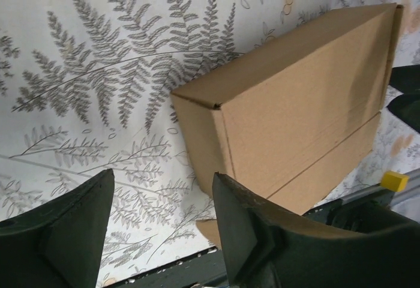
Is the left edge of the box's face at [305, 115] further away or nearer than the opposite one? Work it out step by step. Normal (right, down, forward): x=0.61, y=0.32, z=-0.73
Result: nearer
